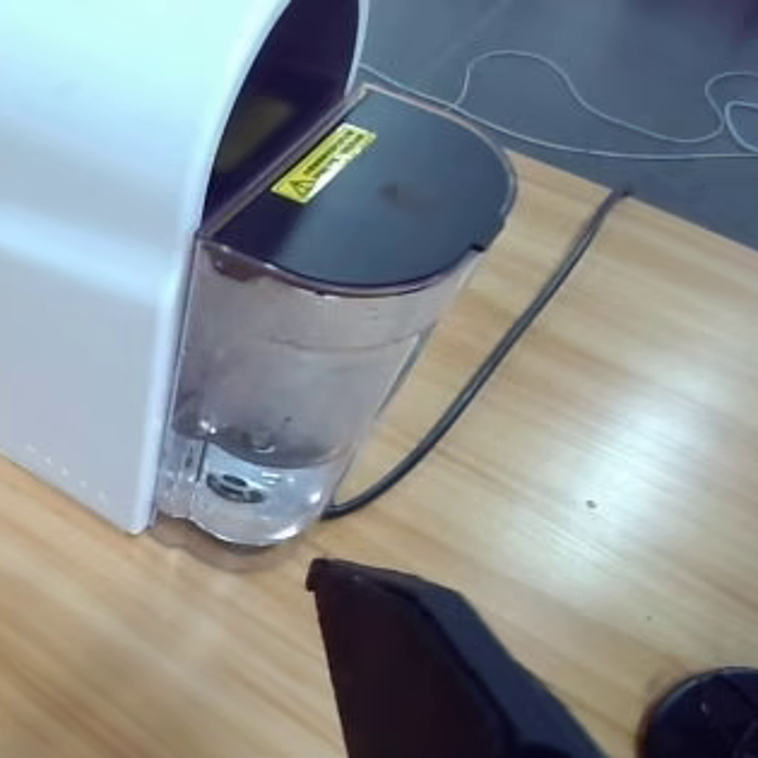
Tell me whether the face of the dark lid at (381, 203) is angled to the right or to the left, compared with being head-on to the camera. right
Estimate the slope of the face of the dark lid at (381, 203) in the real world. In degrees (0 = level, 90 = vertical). 1 degree
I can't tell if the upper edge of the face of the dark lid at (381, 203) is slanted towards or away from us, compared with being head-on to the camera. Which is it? away
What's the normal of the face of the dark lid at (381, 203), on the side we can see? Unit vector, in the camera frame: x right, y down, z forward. x=0.30, y=-0.67, z=-0.68
